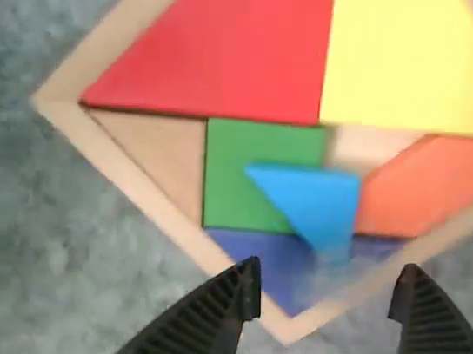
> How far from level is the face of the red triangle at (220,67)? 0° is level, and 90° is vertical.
1 degree
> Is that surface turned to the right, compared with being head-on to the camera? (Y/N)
N
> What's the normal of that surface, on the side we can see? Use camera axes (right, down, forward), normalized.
(-0.11, 0.34, -0.93)
